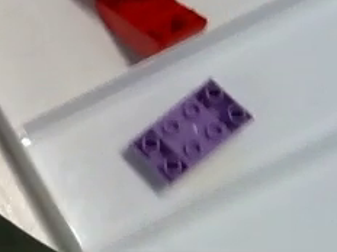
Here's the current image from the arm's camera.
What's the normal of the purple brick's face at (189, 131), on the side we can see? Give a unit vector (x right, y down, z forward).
(0.27, -0.30, -0.92)
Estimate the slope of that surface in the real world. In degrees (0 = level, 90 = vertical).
0°
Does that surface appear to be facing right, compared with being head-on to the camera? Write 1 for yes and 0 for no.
1
